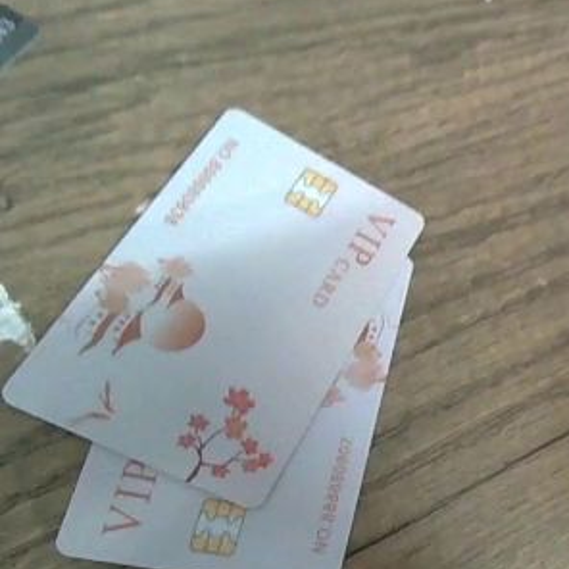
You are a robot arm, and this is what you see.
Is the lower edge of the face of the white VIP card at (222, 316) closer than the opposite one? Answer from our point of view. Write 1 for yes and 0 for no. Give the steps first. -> Normal (right, down, forward): [0.06, -0.38, -0.92]
Result: 1
